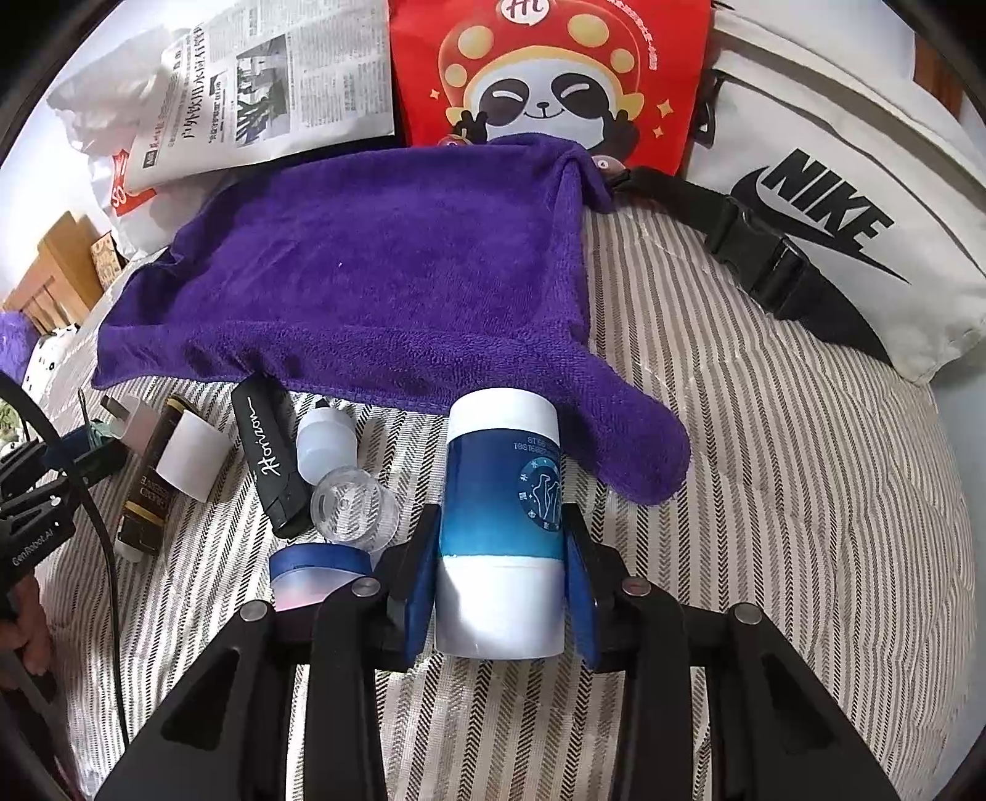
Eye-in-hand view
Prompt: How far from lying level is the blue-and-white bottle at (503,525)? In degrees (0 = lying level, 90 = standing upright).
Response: 7 degrees

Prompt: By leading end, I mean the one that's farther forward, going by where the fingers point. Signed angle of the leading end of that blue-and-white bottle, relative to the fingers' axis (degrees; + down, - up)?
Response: -51

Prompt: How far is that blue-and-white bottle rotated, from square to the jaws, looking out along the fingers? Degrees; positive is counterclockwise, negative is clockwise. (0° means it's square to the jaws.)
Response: 1

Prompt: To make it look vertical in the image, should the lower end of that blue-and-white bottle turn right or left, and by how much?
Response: turn it left by 1 degree

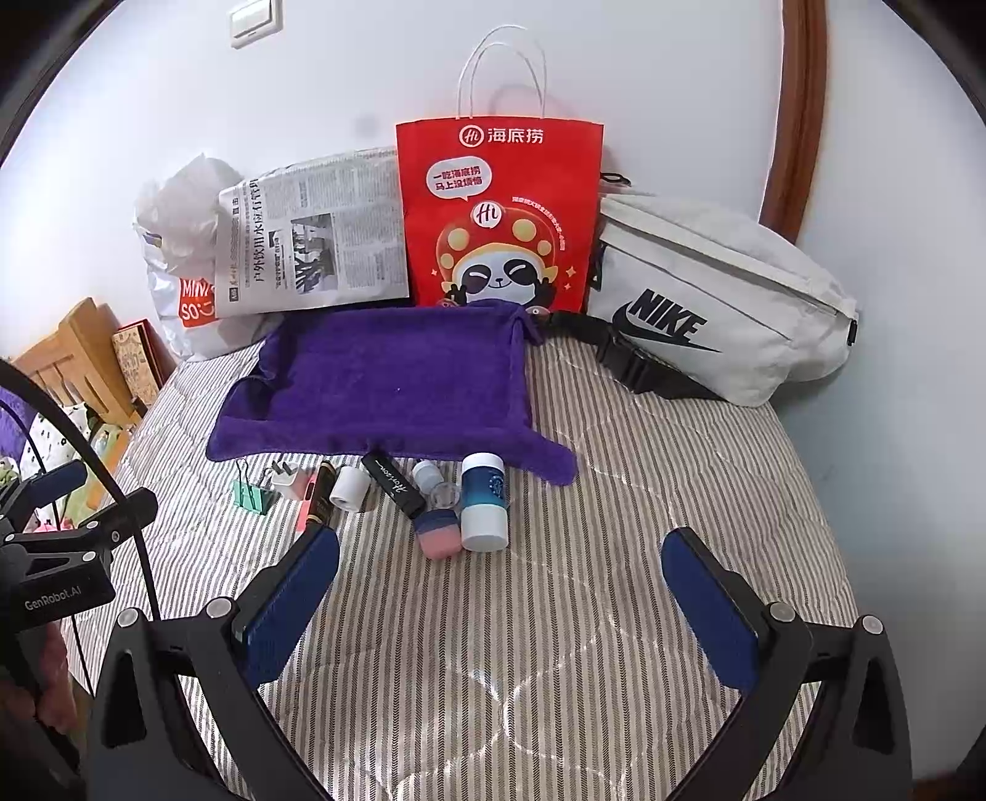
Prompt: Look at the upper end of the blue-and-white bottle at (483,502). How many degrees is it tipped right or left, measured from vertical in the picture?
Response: left by 4 degrees

